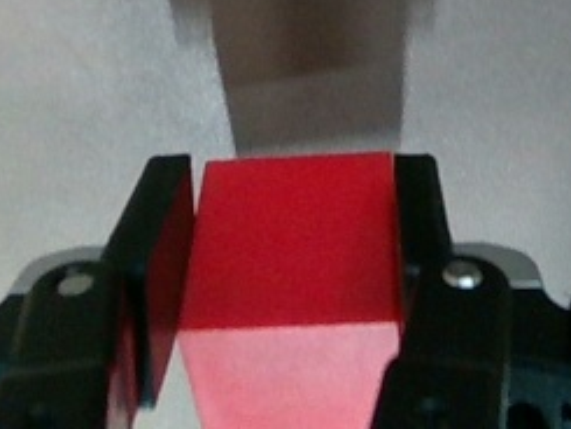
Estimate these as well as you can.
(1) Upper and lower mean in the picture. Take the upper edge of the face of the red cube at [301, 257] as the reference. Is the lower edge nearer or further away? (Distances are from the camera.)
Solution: nearer
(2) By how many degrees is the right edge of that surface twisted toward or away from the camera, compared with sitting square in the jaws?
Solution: 3° toward
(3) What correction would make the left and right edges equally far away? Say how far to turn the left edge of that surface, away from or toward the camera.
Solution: turn it 6° toward the camera
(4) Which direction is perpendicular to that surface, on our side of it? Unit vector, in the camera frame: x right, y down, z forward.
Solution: x=-0.10, y=-0.63, z=-0.77
